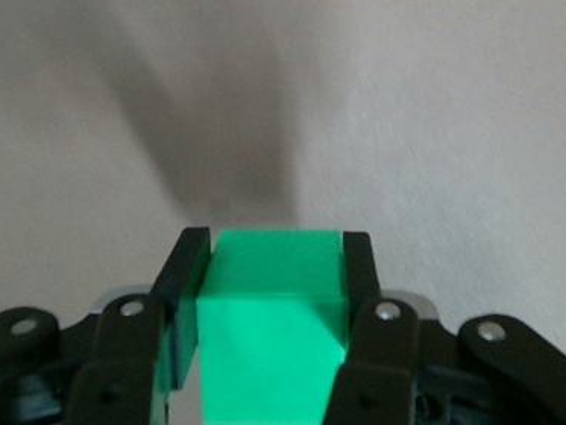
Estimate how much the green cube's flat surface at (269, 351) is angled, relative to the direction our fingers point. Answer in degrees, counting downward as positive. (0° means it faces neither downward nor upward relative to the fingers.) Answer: 2
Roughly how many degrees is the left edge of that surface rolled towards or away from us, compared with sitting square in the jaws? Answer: 0 degrees
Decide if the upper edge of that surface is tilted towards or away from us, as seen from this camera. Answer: towards us
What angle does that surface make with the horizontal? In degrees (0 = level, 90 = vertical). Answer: 6 degrees
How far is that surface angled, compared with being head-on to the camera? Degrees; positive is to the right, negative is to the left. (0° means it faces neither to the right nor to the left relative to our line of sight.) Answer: -5
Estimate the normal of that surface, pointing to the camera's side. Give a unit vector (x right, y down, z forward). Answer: [-0.05, 0.36, -0.93]
